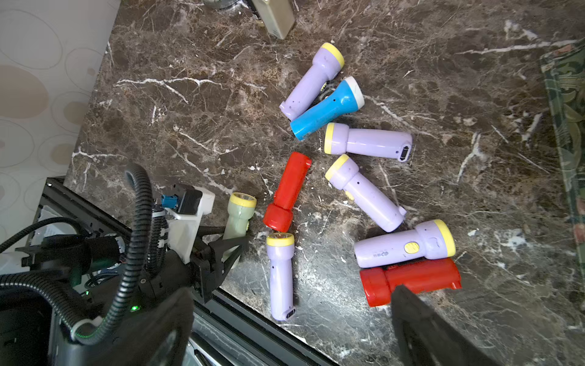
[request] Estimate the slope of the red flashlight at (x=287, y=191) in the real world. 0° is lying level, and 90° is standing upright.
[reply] 4°
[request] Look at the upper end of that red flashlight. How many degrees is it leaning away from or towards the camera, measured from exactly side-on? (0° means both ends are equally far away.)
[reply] 0°
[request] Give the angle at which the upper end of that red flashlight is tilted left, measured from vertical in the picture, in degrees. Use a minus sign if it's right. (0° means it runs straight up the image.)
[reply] -20
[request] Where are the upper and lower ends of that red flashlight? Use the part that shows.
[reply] (x=301, y=153) and (x=273, y=229)
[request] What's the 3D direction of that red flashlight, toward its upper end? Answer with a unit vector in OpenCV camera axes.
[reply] (0.36, -0.93, 0.04)
